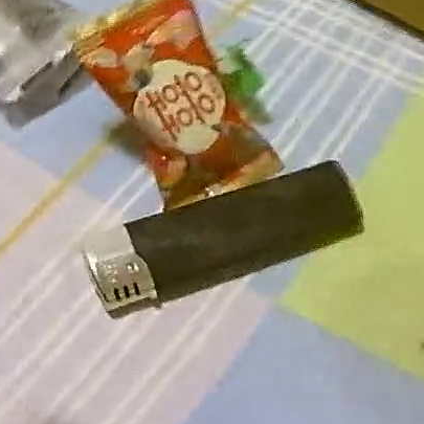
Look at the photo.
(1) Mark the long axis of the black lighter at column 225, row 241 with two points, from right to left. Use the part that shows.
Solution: column 356, row 193 and column 92, row 286
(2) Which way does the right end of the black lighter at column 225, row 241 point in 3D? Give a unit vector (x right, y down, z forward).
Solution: (0.92, -0.31, 0.23)
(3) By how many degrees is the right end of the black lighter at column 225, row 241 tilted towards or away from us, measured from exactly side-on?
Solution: 14 degrees away
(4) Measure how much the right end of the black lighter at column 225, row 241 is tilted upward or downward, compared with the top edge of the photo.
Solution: 19 degrees up
